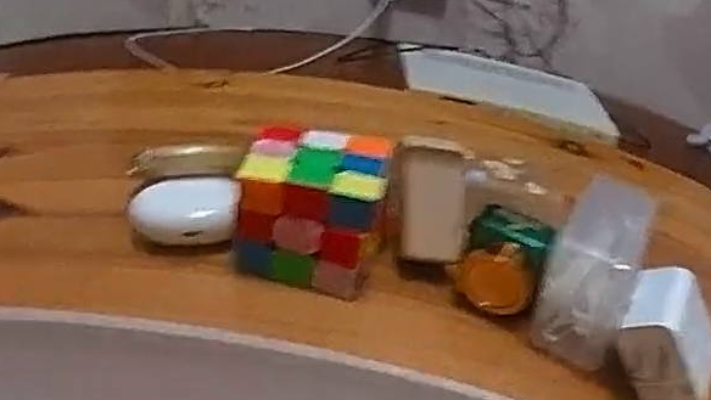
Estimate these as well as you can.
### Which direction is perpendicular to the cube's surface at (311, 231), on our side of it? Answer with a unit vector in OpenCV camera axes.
(-0.20, 0.46, -0.87)

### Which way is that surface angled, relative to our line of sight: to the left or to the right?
Left

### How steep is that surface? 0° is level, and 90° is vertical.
88 degrees

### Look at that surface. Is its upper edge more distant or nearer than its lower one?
Nearer

